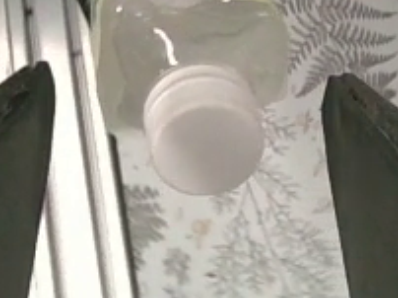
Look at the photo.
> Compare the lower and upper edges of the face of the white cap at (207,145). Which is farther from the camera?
the lower edge
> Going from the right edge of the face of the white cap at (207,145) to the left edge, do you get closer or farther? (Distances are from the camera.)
closer
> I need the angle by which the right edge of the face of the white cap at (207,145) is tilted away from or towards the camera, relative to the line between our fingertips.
away from the camera by 7 deg
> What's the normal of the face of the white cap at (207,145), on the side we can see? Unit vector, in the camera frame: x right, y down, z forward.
[0.12, 0.56, -0.82]
